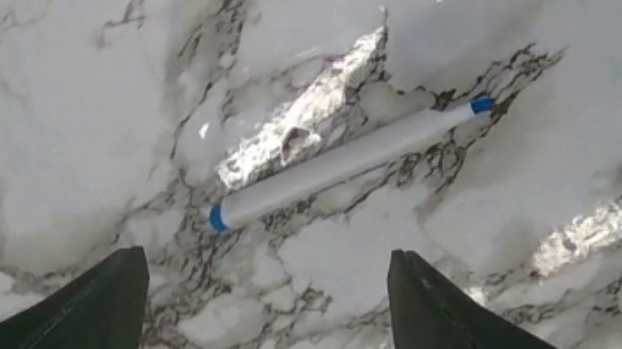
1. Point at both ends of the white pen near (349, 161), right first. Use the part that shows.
(493, 99) and (209, 221)
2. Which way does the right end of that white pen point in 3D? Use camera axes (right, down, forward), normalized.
[0.86, -0.37, -0.35]
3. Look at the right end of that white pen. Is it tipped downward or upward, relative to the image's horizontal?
Upward
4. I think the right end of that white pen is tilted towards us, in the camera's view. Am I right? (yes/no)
Yes
